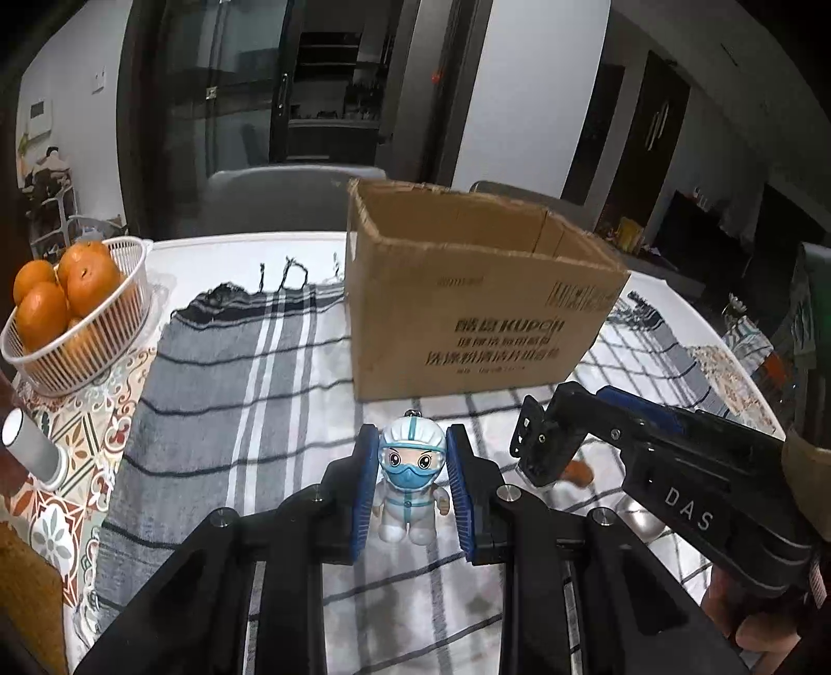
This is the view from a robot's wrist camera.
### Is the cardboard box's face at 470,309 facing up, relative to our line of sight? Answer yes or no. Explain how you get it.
Normal (right, down, forward): [0.21, 0.68, -0.70]
Result: No

